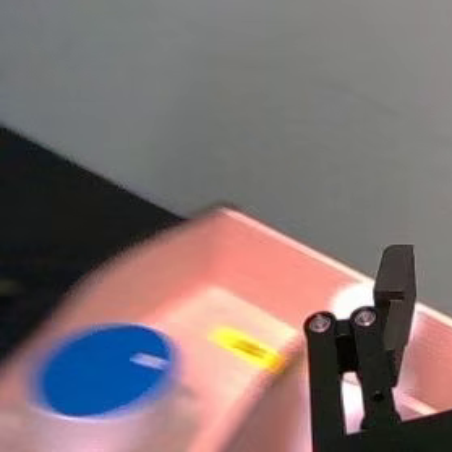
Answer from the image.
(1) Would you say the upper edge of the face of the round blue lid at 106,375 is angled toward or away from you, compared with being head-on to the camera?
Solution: Away
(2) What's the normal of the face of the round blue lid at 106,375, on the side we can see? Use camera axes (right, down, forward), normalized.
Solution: (0.08, -0.80, -0.60)
